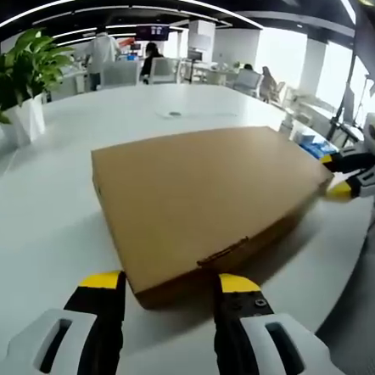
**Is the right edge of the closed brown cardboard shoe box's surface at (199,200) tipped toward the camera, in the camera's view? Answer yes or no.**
no

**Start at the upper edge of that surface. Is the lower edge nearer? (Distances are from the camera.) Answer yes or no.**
yes

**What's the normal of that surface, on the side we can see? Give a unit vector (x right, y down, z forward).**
[0.13, -0.72, -0.68]

